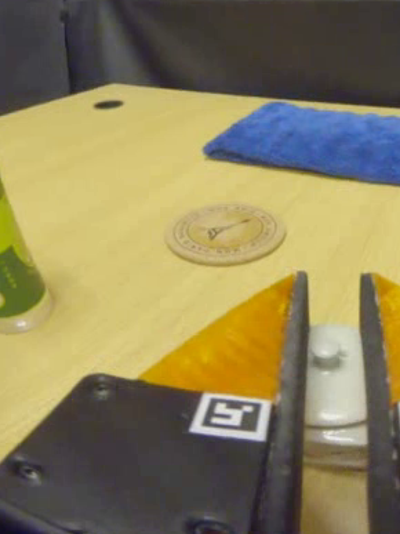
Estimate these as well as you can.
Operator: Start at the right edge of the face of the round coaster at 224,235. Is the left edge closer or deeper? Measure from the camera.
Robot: Deeper
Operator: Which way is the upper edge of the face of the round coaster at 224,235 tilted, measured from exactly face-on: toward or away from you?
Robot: Away from me
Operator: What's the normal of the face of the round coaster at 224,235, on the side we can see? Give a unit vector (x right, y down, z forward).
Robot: (-0.16, -0.78, -0.61)
